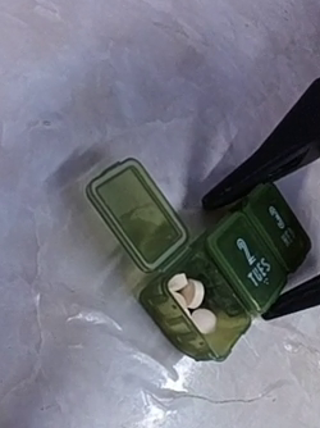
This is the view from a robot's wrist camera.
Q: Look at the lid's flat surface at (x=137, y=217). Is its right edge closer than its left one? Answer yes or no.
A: no
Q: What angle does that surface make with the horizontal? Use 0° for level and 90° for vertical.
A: 4 degrees
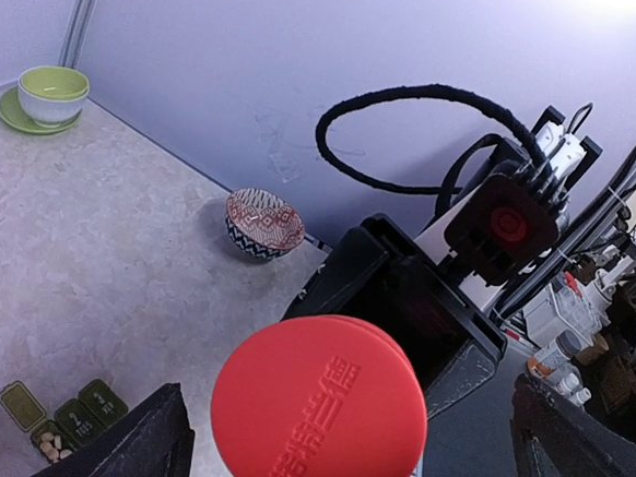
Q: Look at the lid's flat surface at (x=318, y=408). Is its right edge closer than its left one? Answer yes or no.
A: yes
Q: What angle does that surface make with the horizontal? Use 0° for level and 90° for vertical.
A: 53 degrees
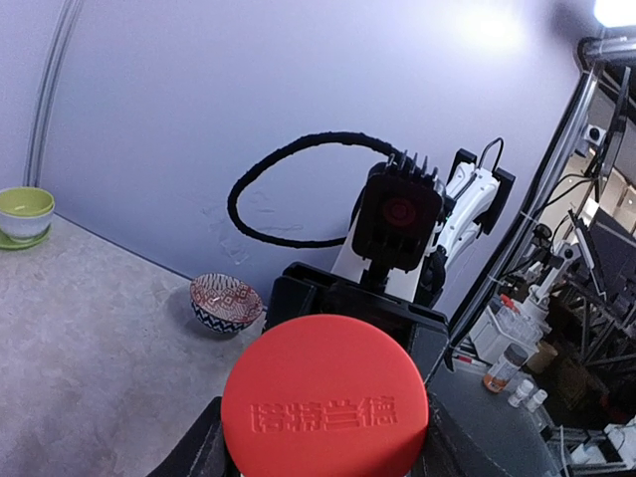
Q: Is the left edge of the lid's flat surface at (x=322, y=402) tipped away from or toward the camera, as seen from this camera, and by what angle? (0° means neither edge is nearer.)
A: 2 degrees toward
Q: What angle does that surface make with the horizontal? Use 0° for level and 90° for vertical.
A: 50 degrees
